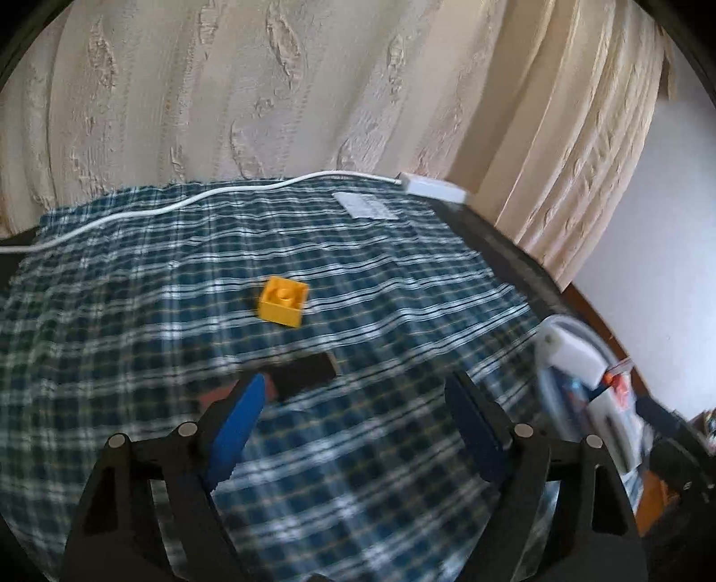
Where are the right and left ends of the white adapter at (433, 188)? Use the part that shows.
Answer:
(467, 198) and (399, 181)
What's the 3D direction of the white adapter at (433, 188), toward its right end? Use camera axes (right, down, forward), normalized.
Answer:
(0.90, -0.03, 0.43)
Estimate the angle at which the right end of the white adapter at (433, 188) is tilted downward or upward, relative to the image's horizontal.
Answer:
14 degrees down
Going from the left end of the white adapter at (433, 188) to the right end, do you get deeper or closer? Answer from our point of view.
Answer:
deeper
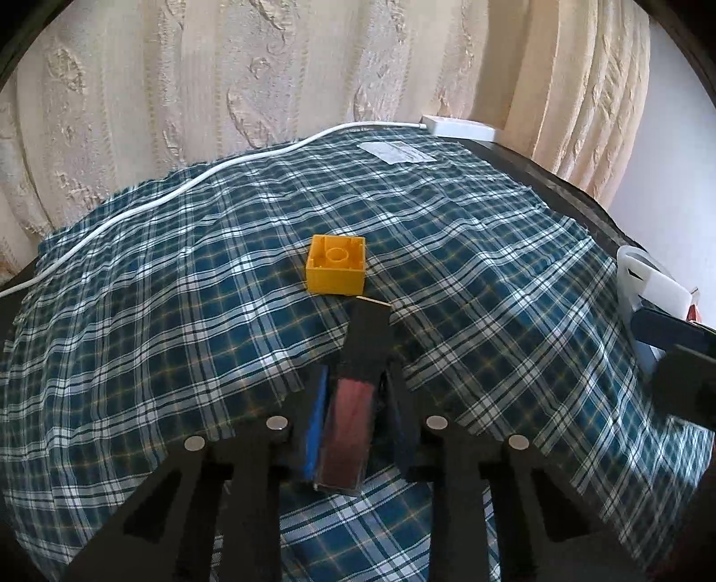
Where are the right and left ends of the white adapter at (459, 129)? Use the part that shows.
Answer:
(498, 135) and (421, 124)
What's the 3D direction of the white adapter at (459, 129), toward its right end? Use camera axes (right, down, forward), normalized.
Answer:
(0.93, -0.22, 0.29)
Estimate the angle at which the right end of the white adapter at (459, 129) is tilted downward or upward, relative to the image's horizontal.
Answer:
8 degrees down
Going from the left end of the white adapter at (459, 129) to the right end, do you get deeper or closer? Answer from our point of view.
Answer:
deeper
